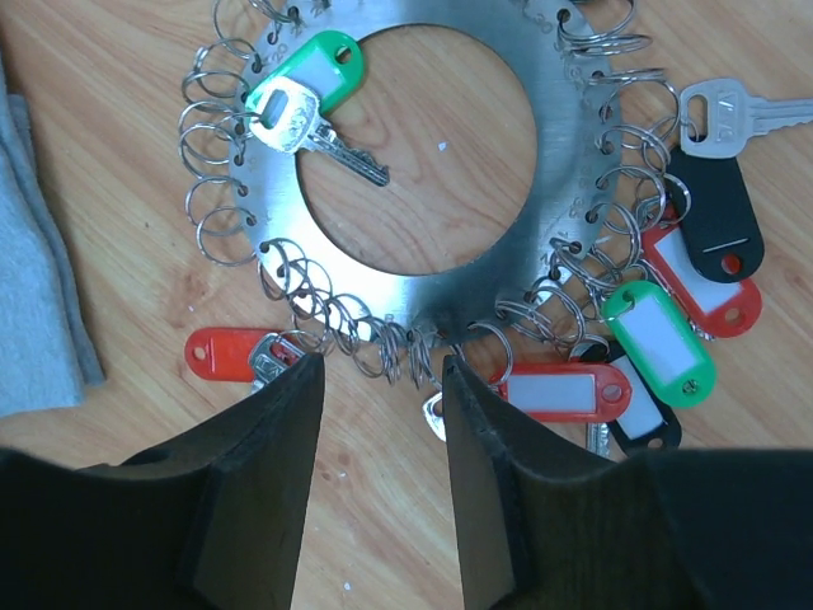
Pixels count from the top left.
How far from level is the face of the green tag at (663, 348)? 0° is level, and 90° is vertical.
3 deg
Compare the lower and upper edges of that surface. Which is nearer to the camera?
upper
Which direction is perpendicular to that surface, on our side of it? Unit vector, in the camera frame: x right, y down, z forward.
[-0.12, 0.18, -0.98]
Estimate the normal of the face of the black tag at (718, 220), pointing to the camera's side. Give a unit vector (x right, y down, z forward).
[-0.19, 0.05, -0.98]
